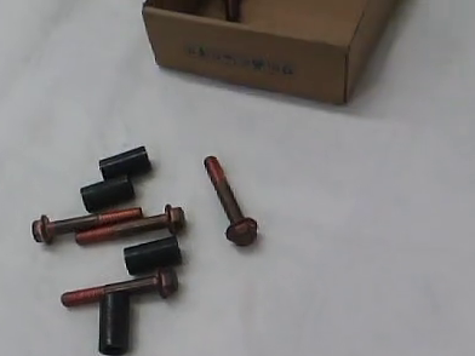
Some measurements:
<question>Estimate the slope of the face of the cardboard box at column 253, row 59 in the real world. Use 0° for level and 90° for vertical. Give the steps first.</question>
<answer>Normal (right, down, forward): [-0.43, 0.72, -0.55]
Up: [-0.10, -0.58, -0.81]
Result: 86°.</answer>
